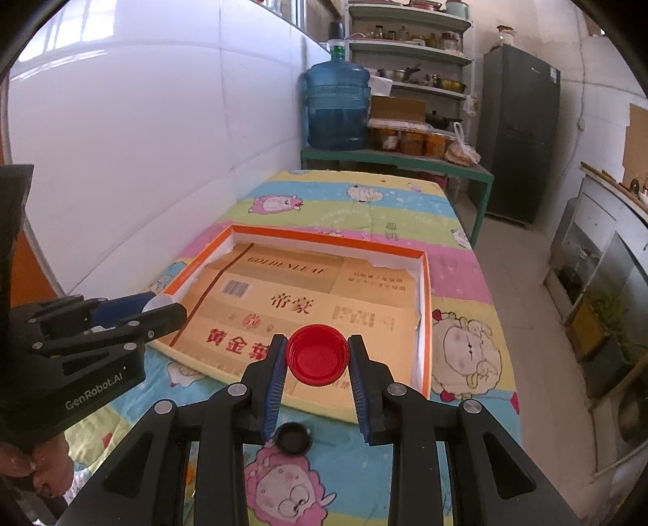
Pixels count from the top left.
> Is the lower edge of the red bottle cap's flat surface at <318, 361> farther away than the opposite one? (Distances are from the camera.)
no
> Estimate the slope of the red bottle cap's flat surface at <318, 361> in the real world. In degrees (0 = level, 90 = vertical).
24°
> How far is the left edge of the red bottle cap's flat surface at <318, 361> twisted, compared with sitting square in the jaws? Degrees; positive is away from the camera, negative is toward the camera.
9
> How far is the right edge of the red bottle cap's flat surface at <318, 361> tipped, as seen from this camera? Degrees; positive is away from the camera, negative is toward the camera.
-9
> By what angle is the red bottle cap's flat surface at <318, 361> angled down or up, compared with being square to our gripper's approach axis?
up by 42°
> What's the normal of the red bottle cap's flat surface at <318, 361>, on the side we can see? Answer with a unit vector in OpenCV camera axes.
[-0.14, -0.50, -0.85]
